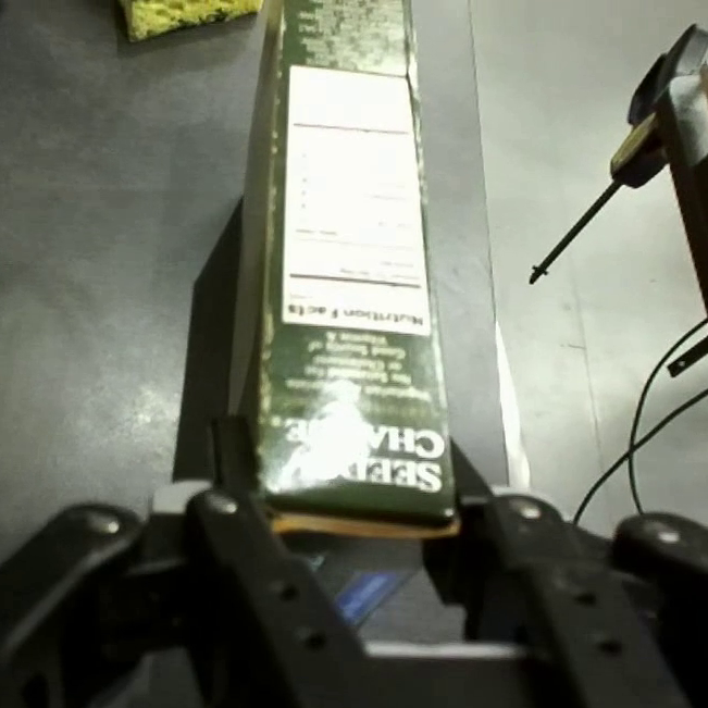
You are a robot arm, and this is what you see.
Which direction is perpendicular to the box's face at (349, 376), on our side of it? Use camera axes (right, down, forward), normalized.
(0.18, -0.59, -0.78)
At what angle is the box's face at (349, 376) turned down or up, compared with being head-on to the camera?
35° up.
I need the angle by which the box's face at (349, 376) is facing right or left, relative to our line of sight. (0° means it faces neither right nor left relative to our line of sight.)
13° right.
